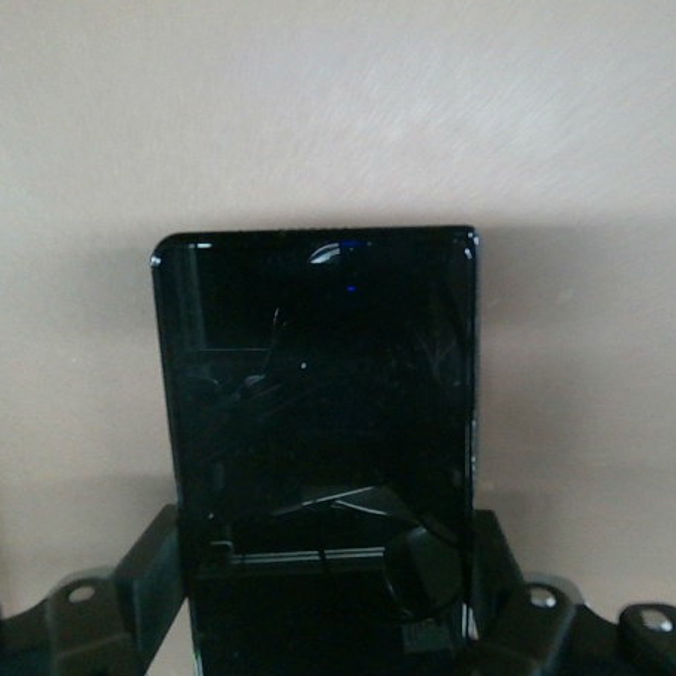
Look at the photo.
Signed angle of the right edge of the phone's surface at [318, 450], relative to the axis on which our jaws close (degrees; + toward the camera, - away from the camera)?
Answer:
1
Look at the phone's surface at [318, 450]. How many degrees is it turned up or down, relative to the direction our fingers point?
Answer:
Down by 3°.
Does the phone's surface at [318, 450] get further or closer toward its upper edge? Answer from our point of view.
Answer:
Closer.
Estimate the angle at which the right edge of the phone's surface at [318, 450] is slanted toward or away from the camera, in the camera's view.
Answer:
Toward by 6°.
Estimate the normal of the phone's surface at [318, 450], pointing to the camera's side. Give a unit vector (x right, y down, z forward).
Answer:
(-0.07, 0.19, -0.98)
